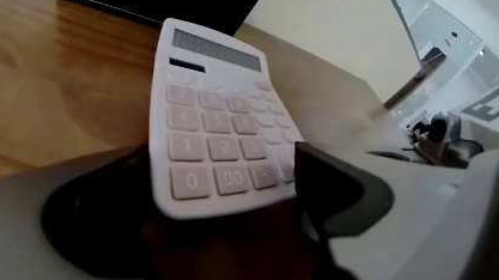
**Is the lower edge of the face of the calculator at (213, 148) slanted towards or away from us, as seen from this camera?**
towards

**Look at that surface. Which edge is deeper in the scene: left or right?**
right

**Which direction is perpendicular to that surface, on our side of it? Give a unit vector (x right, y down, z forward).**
(0.52, -0.45, -0.72)

